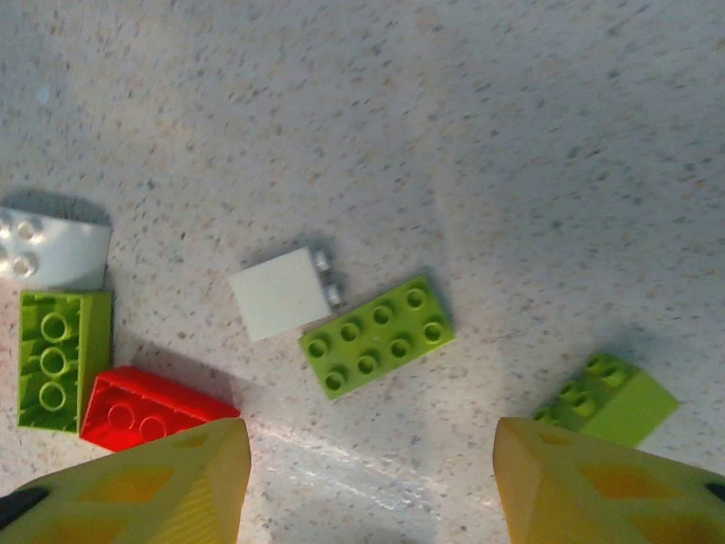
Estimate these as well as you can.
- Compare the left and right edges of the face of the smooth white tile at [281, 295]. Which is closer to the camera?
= The right edge.
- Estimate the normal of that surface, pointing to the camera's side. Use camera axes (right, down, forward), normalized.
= x=-0.12, y=0.03, z=-0.99
